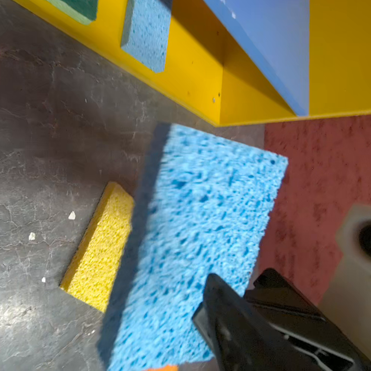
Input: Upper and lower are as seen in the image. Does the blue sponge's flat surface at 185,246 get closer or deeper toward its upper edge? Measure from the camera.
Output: closer
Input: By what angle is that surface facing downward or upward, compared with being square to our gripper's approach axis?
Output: 15° up
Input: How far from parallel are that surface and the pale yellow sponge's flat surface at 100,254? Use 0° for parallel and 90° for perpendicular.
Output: 26°
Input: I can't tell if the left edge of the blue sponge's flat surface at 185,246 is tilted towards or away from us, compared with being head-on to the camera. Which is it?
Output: towards
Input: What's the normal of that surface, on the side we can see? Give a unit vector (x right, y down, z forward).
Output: x=0.59, y=0.32, z=-0.74
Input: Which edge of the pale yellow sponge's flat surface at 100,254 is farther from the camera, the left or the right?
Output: right
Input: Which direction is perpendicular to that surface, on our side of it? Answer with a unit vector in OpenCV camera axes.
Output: x=0.86, y=0.05, z=-0.50
